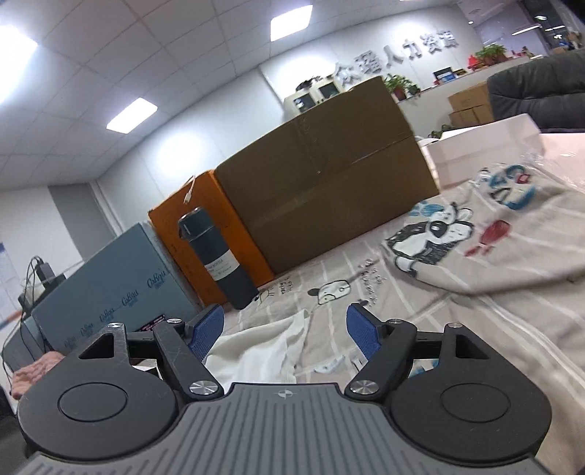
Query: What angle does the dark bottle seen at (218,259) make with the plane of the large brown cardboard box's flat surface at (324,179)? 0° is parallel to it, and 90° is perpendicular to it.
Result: 1 degree
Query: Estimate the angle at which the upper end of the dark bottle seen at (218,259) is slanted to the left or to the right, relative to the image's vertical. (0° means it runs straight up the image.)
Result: 35 degrees left
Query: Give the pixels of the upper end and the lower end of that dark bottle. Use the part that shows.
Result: (187,213) and (250,303)
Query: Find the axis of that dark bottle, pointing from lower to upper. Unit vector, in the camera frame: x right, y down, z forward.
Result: [-0.53, -0.82, -0.21]
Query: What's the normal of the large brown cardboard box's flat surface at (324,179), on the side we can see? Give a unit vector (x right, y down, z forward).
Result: [-0.14, 0.30, -0.94]
